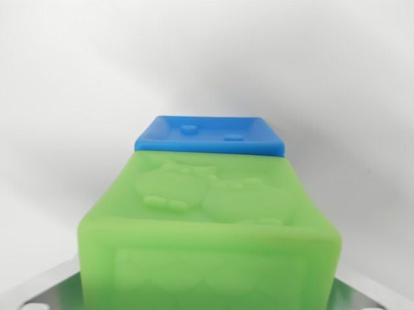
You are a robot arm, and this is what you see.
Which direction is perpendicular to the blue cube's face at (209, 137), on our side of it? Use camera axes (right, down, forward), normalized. (0.03, -0.96, -0.28)
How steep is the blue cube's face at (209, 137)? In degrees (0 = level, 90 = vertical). 90 degrees.
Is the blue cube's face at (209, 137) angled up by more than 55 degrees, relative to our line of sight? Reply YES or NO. YES
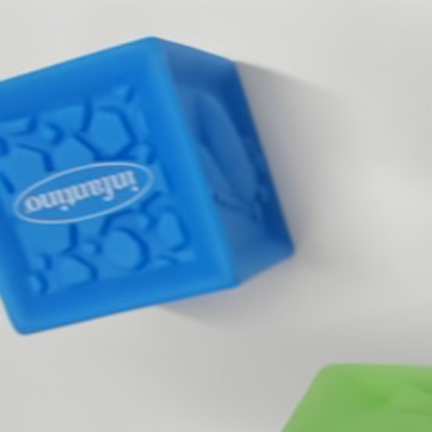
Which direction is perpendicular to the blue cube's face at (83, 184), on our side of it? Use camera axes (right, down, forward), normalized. (-0.36, 0.07, -0.93)
